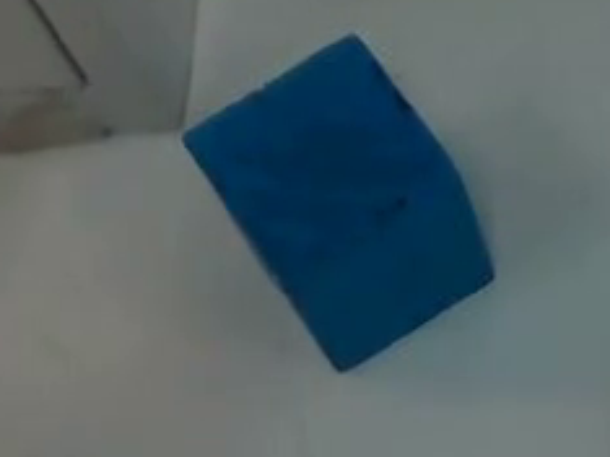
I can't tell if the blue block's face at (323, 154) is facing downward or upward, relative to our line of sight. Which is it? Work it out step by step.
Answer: Normal (right, down, forward): [-0.23, -0.47, -0.85]
Result: Upward
